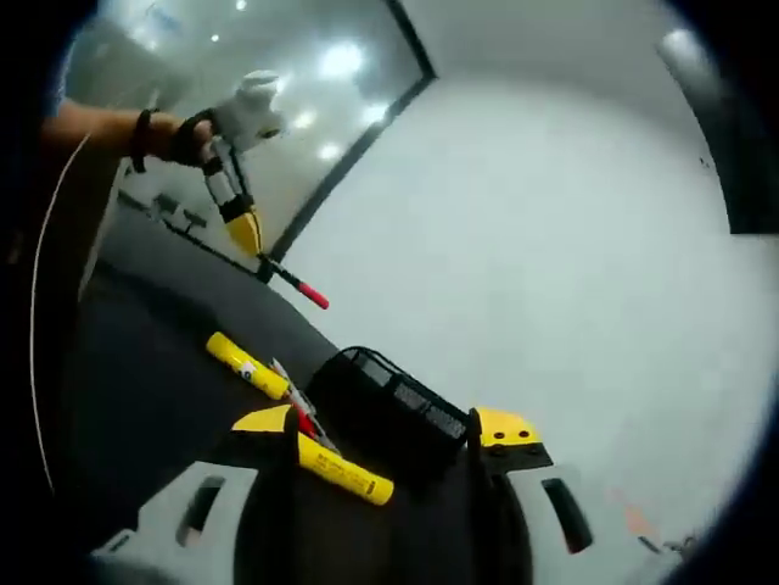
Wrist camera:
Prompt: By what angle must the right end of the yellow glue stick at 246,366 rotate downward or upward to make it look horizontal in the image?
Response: Turn it 36 degrees up

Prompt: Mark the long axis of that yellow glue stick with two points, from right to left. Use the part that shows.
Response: 286,392 and 209,337

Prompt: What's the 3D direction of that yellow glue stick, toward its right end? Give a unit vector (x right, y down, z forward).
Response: (0.80, 0.56, 0.19)

